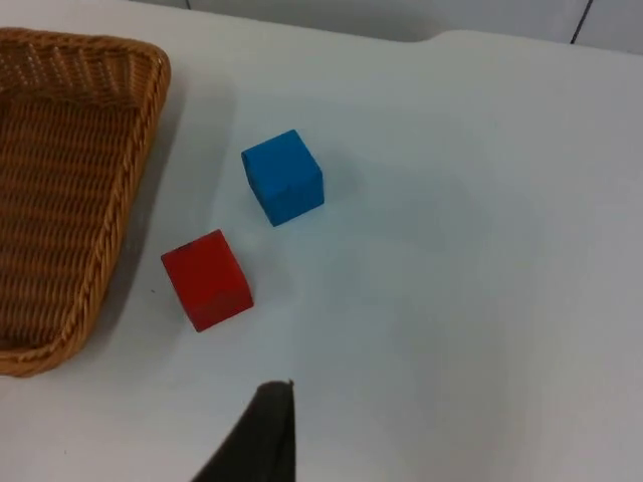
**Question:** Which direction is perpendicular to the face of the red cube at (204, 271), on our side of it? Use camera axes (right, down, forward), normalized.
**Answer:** [-0.02, -0.46, -0.89]

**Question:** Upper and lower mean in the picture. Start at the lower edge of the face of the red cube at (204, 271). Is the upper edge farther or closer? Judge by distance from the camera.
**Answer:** farther

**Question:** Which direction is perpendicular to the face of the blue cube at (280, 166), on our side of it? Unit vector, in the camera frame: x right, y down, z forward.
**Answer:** [-0.03, -0.45, -0.89]

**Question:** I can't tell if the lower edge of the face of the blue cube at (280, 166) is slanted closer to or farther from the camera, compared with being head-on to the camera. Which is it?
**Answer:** closer

